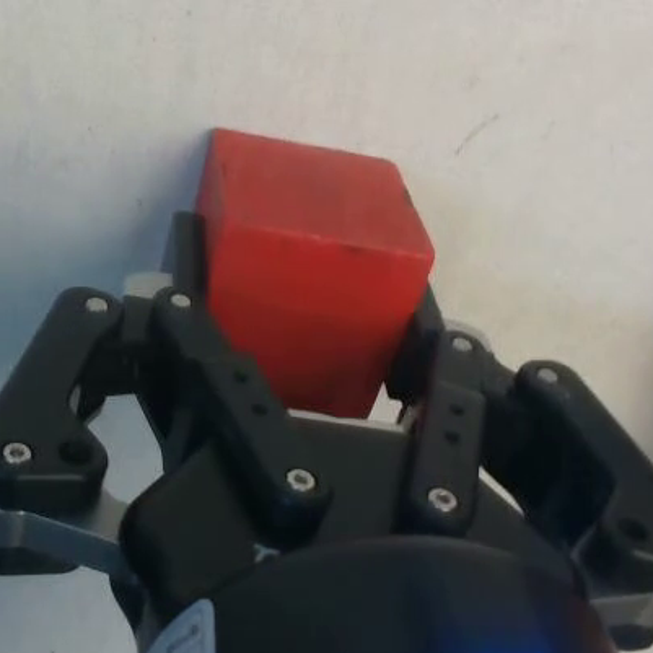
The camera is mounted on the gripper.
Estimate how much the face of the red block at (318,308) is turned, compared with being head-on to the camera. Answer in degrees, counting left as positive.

-8

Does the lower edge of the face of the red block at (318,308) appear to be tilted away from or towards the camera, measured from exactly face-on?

away from the camera

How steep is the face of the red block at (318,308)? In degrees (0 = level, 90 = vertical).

7 degrees

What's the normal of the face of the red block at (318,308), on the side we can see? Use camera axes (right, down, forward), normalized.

(0.12, 0.47, -0.87)

